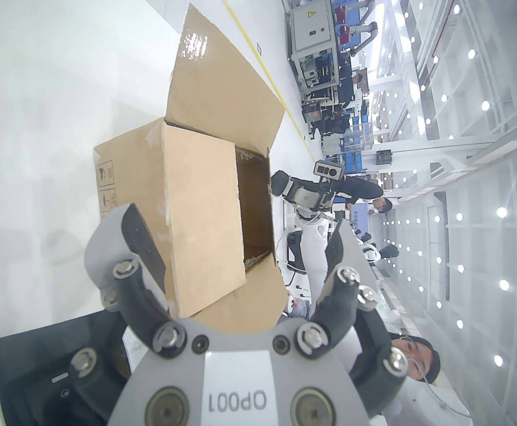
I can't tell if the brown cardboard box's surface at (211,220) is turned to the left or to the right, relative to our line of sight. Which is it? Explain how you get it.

Normal (right, down, forward): (0.86, -0.03, -0.51)
Result: Right

